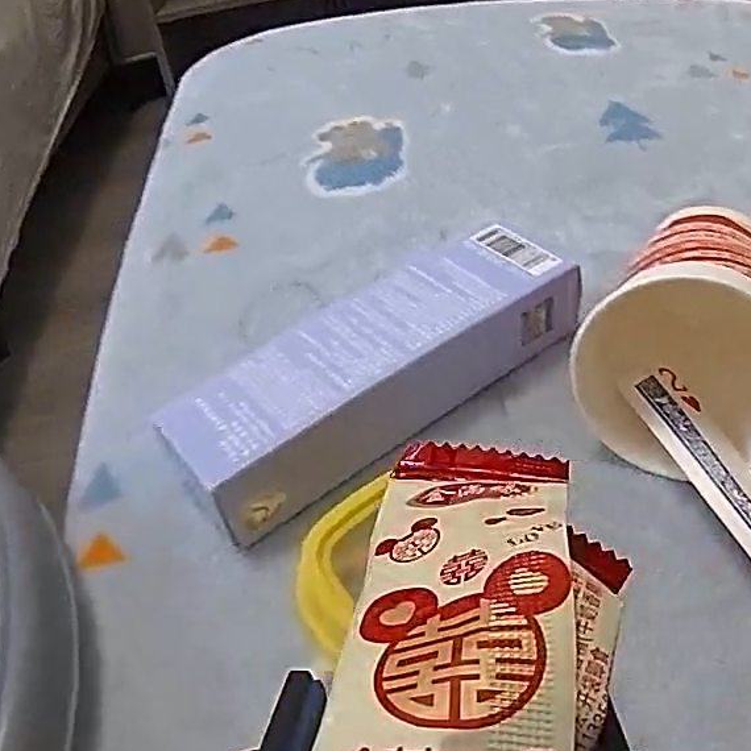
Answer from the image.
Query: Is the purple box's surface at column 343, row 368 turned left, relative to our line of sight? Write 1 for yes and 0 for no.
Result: 1
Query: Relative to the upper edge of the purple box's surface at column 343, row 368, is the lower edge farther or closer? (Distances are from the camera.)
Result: closer
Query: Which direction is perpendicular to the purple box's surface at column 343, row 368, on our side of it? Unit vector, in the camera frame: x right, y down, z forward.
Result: x=-0.12, y=-0.72, z=-0.68
